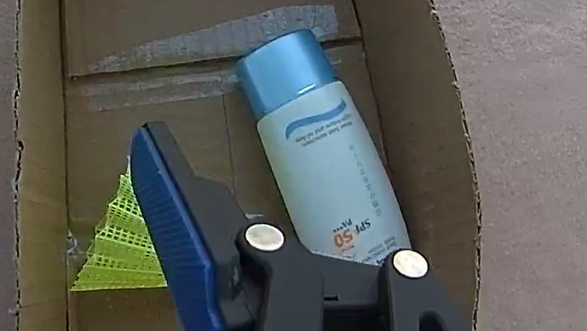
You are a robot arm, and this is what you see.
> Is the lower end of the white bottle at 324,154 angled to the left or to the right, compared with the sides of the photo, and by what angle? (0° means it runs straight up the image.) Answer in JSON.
{"direction": "right", "degrees": 24}
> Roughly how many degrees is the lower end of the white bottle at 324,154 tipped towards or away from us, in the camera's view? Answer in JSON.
{"direction": "towards", "degrees": 7}
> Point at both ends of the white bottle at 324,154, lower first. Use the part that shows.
369,270 and 269,41
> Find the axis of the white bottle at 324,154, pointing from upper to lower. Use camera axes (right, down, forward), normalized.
(0.42, 0.90, -0.12)
